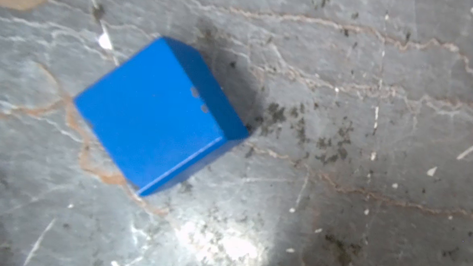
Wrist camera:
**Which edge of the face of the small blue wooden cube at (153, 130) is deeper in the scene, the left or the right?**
left

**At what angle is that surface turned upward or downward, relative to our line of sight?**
3° down

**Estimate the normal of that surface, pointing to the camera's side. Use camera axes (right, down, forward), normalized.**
(-0.43, 0.04, -0.90)

